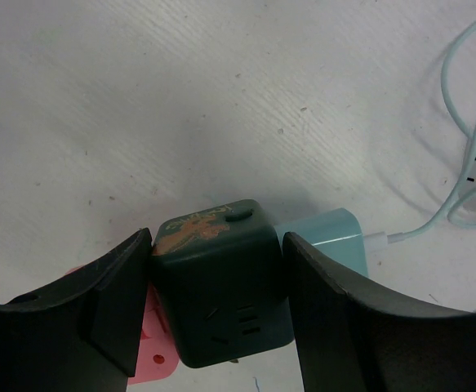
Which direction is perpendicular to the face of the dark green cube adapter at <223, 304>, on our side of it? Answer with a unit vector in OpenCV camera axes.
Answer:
(0.11, 0.24, -0.96)
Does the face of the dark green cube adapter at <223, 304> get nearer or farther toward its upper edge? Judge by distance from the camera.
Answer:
nearer
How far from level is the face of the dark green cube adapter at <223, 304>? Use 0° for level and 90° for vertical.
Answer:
6 deg
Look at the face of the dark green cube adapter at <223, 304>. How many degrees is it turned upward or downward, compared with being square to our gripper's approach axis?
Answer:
35 deg upward
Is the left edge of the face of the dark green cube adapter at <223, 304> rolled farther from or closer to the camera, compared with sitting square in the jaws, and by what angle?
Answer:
4 deg closer to the camera
